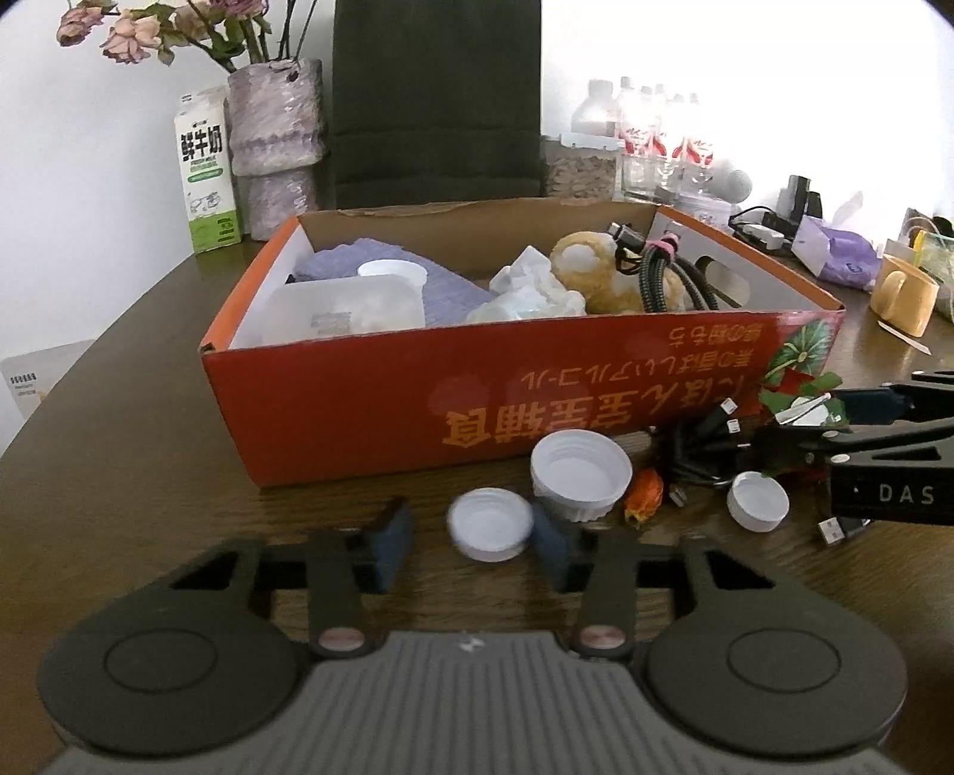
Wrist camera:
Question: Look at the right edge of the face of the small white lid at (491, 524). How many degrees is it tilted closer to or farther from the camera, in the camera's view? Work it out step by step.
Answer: Normal (right, down, forward): (-0.08, -0.70, -0.71)
Result: closer to the camera by 4 deg

